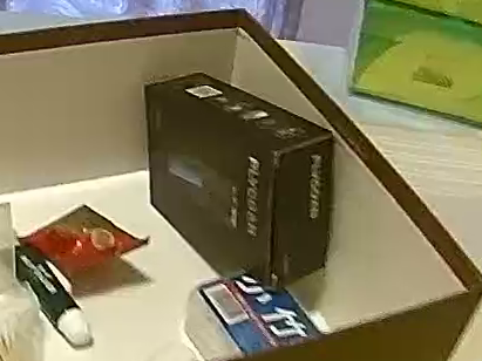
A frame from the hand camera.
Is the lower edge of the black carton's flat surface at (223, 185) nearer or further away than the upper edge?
further away

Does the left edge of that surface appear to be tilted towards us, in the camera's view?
no

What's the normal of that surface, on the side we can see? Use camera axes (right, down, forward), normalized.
(-0.80, 0.23, -0.55)

